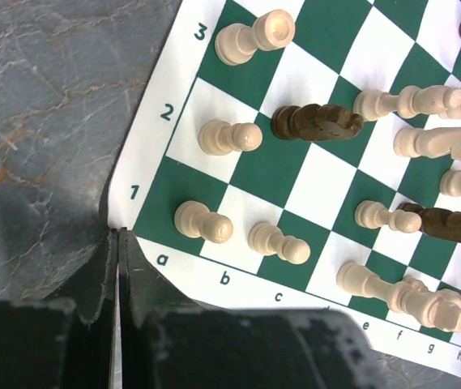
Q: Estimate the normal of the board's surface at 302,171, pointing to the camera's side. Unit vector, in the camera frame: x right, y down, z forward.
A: (0.57, 0.16, -0.80)
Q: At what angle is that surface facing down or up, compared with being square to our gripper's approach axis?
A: up by 41°
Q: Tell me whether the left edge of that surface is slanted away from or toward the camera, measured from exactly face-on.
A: toward the camera
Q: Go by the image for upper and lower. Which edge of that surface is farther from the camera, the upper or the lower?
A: the lower edge
